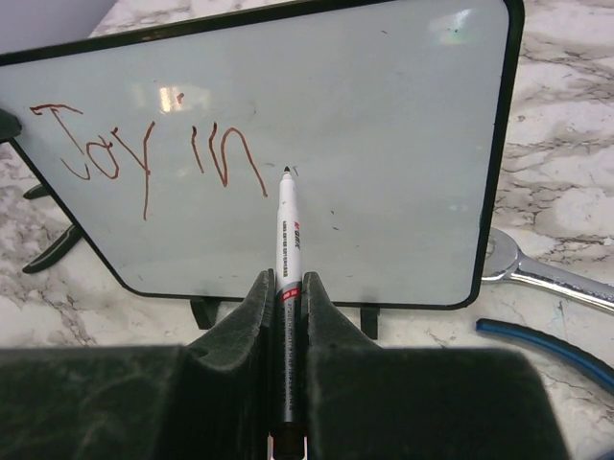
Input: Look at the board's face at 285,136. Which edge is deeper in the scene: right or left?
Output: left
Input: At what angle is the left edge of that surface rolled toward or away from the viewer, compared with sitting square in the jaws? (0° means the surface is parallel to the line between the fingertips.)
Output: away by 13 degrees
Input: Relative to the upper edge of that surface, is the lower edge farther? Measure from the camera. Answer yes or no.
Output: yes
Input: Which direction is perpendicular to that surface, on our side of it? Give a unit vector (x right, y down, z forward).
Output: (-0.22, 0.66, -0.72)
